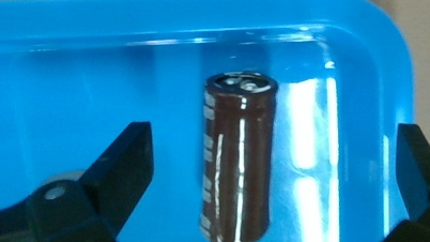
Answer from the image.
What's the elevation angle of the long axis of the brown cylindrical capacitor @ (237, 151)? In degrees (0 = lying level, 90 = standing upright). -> 0°
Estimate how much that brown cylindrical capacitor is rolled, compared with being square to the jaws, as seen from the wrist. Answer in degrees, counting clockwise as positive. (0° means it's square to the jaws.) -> 5
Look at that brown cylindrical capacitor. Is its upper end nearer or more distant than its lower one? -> nearer
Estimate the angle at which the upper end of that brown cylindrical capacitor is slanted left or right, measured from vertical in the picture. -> right by 3°
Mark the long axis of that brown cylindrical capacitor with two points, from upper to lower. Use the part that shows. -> (241, 71) and (233, 241)
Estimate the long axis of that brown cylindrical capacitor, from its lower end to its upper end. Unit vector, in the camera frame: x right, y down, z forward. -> x=0.02, y=-0.93, z=-0.38
